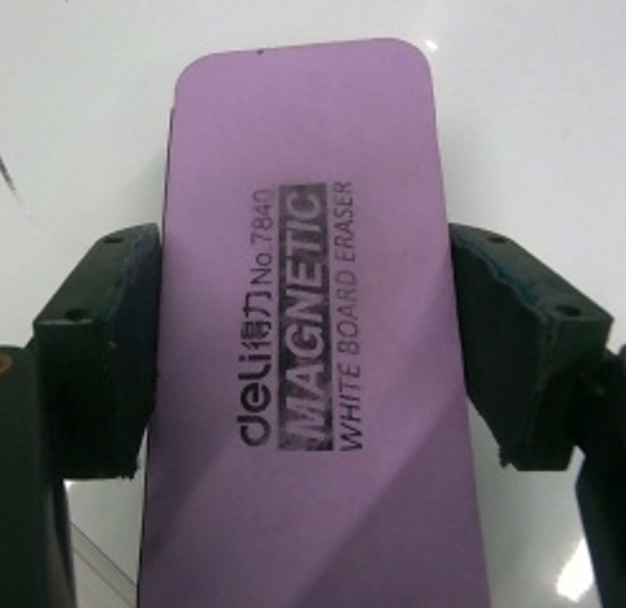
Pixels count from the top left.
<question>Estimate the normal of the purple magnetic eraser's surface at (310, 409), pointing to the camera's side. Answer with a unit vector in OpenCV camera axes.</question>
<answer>(-0.06, -0.35, -0.94)</answer>
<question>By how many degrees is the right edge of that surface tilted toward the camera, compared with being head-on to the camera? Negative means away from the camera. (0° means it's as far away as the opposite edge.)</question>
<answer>3</answer>
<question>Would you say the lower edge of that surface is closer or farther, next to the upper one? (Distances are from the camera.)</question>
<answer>closer</answer>
